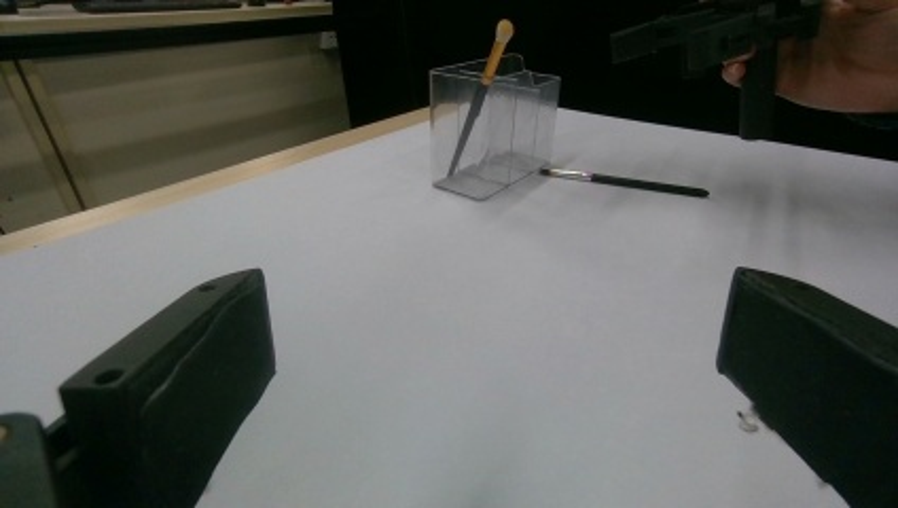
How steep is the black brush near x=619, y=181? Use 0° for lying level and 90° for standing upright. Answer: 1 degree
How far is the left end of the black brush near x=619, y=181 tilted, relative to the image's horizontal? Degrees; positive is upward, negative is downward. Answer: 8
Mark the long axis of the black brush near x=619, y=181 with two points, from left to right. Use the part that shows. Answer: x=539, y=170 and x=708, y=194
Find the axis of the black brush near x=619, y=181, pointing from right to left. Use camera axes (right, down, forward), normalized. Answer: x=-0.93, y=-0.19, z=0.33
